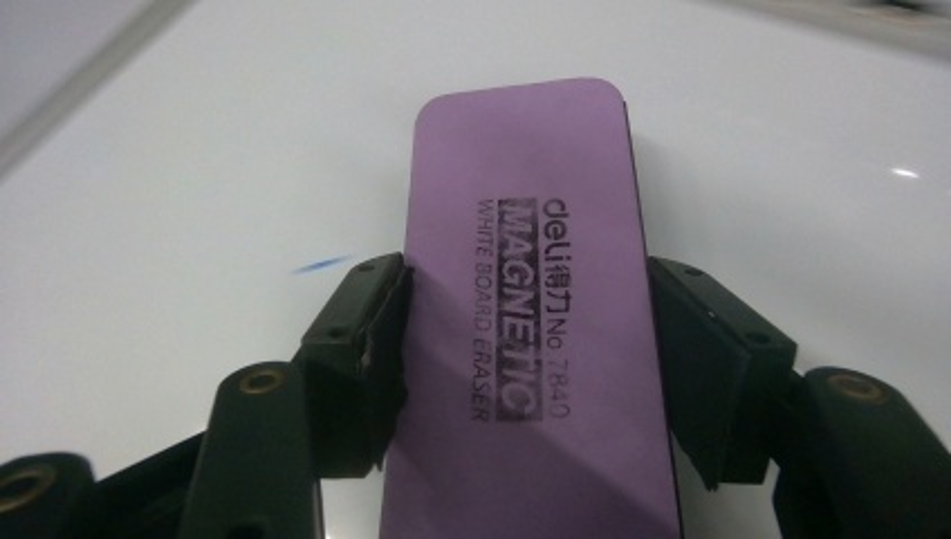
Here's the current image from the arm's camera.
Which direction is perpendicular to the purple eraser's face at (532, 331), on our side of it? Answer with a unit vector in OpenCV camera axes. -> x=-0.16, y=-0.36, z=-0.92
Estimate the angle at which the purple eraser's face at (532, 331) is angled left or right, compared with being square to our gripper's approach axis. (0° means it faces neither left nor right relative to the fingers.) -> Left by 12°
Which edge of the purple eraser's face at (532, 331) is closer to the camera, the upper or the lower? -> The lower edge
